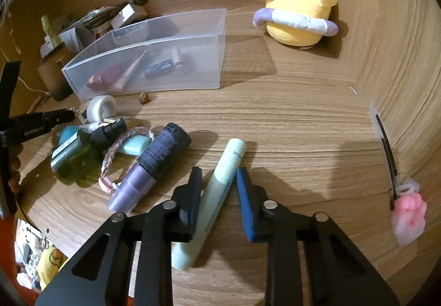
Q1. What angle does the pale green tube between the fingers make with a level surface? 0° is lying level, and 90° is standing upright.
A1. 2°.

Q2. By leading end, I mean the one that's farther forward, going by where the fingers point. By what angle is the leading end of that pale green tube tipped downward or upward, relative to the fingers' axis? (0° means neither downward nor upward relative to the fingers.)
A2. 39° up.

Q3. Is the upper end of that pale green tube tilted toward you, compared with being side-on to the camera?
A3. No.

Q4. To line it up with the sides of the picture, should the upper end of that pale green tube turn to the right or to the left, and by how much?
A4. Turn it 23° left.

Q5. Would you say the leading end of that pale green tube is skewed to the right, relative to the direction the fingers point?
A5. Yes.

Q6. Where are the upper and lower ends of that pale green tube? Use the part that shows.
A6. (237, 138) and (181, 271)

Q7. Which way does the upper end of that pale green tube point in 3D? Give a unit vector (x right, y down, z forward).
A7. (0.35, -0.82, 0.45)

